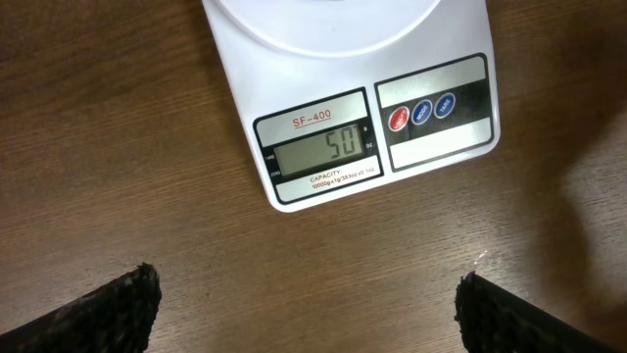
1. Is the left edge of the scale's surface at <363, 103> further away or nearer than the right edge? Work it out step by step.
Normal (right, down, forward): (0.09, 0.27, -0.96)
Result: nearer
